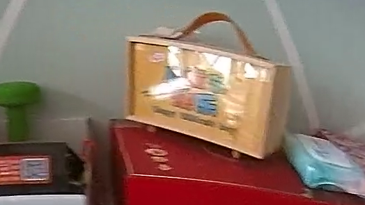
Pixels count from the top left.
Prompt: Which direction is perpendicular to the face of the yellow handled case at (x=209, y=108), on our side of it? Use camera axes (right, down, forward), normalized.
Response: [-0.44, 0.13, -0.89]

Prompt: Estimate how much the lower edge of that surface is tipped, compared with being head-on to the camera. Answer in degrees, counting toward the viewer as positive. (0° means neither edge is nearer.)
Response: -8

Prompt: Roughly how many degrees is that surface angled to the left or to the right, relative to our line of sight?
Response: Left by 24°

